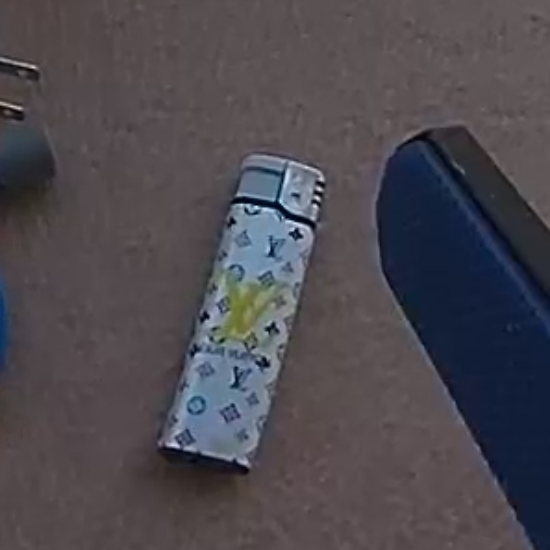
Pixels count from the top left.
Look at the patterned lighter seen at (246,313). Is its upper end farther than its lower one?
Yes.
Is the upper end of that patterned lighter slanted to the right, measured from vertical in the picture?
Yes.
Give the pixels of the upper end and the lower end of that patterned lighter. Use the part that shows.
(284,157) and (203,466)
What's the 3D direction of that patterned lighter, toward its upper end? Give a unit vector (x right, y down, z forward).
[0.19, -0.91, 0.37]
